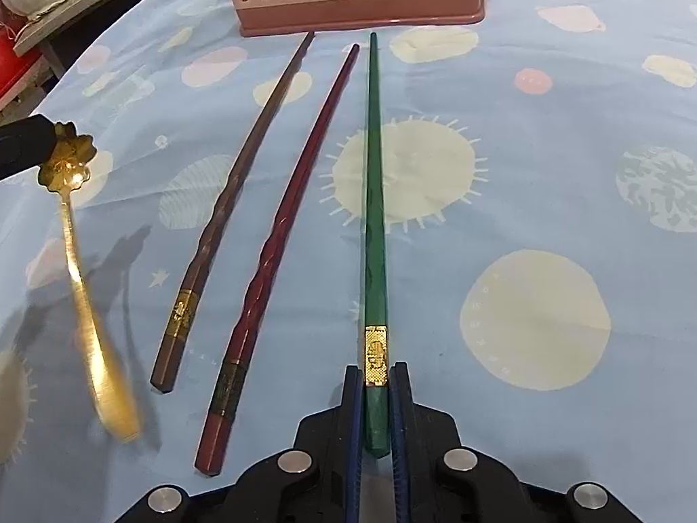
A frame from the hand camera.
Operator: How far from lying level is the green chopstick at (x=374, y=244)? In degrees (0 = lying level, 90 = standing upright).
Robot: 2°
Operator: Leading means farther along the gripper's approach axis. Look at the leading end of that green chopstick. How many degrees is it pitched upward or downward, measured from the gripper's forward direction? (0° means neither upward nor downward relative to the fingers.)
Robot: 43° upward
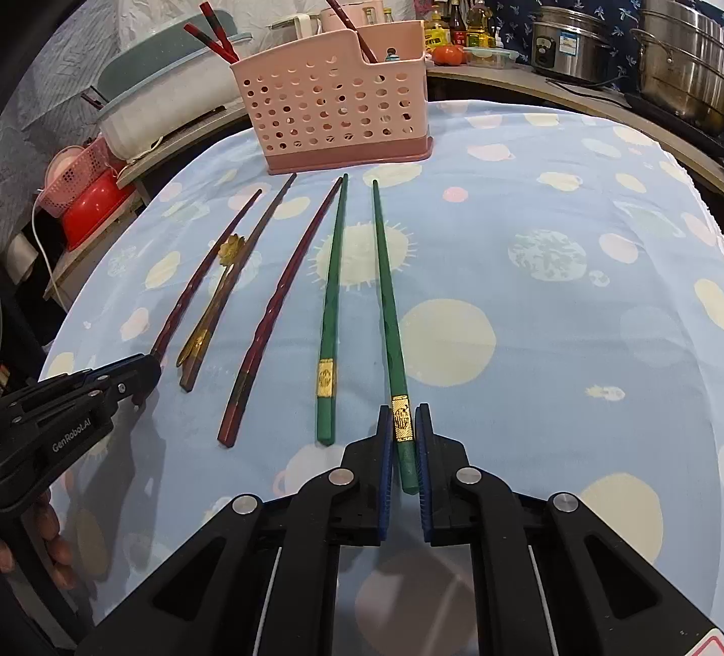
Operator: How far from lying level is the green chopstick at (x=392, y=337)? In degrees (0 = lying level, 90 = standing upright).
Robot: 3°
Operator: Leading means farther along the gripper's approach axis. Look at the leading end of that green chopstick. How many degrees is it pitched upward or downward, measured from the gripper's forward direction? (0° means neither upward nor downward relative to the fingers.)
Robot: 38° upward
